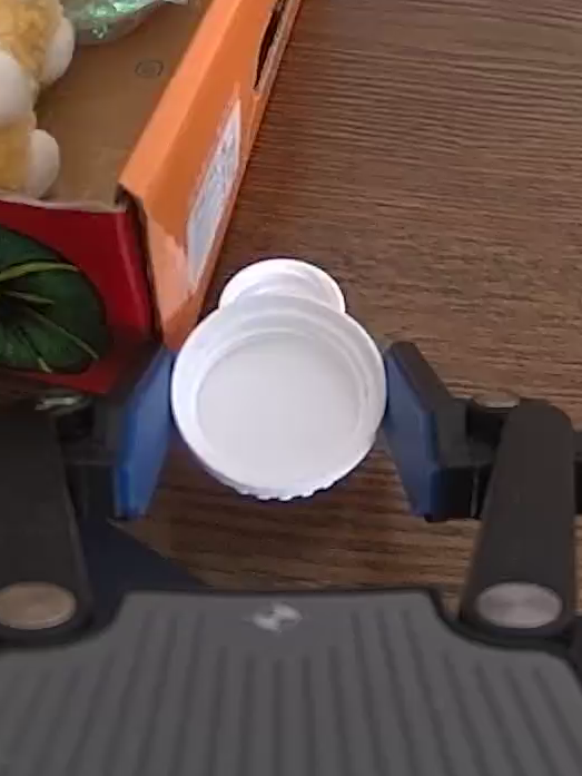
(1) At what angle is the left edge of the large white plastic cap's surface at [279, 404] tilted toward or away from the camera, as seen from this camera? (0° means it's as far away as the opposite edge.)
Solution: 1 degree toward.
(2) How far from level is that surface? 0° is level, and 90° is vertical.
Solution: 14 degrees.
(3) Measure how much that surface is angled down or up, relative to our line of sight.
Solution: 15 degrees up.
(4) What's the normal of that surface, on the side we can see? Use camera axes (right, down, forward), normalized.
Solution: (0.02, -0.27, -0.96)
